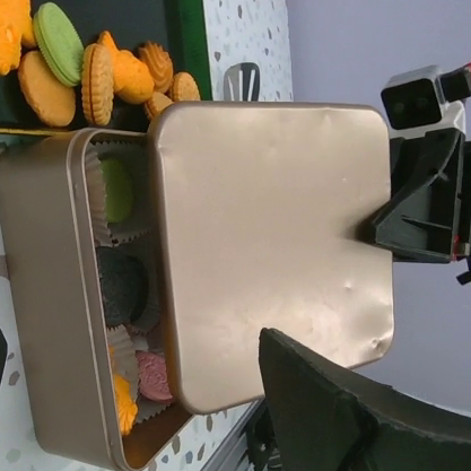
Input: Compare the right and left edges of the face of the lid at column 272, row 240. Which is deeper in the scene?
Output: the right edge
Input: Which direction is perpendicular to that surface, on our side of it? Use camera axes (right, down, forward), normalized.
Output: [0.55, 0.02, -0.83]
